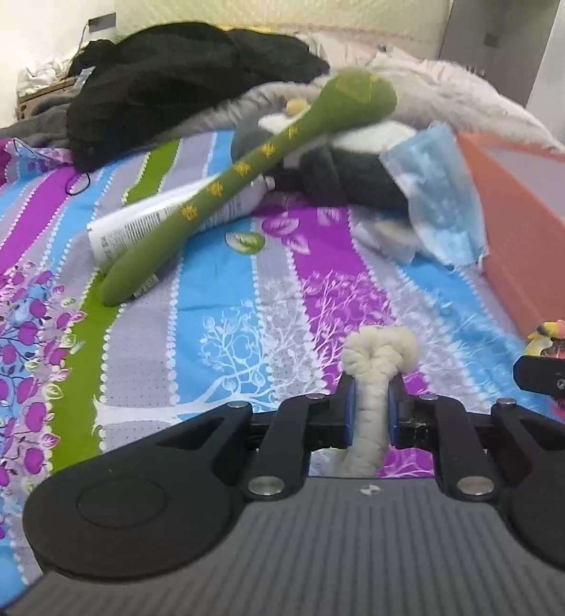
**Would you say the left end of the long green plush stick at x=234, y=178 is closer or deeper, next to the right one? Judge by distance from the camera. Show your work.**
Ends: left x=103, y=303; right x=385, y=78
Axis, right to left (right, down, forward): [-0.67, 0.71, -0.21]
Result: Closer.

